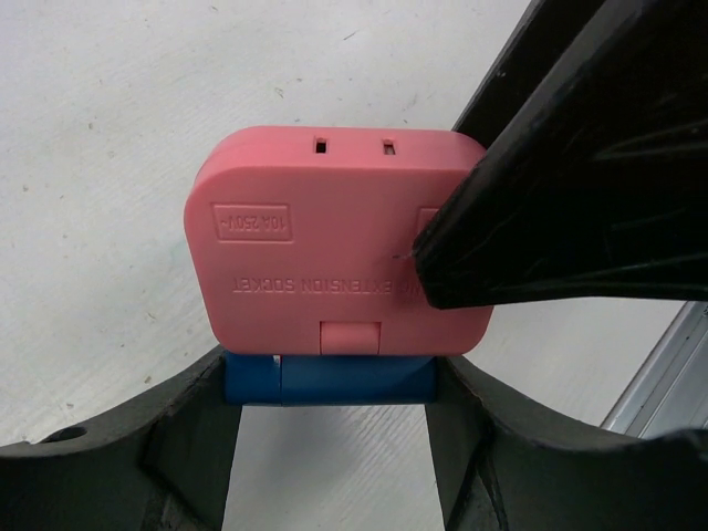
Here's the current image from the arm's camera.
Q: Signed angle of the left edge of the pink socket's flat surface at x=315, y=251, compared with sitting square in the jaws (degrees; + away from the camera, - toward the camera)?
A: -2
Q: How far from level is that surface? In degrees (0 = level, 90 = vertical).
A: 53°
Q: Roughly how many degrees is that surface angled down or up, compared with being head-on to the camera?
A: down by 36°
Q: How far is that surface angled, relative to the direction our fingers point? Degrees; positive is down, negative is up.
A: -10
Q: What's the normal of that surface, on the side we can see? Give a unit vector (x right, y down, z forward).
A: (0.02, 0.61, -0.79)
